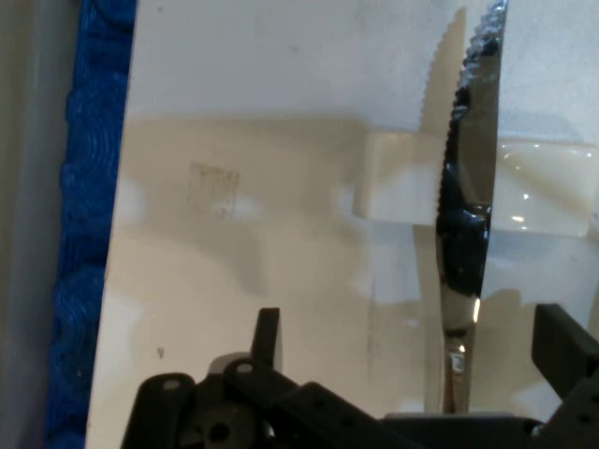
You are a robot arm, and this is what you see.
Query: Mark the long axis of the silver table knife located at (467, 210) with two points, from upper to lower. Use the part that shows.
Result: (486, 0) and (450, 413)
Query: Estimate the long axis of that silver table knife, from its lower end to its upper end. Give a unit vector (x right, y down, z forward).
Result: (-0.01, -0.95, -0.32)
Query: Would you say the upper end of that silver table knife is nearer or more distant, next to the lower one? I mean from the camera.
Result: nearer
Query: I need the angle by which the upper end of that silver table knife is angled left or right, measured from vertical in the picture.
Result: right by 5 degrees
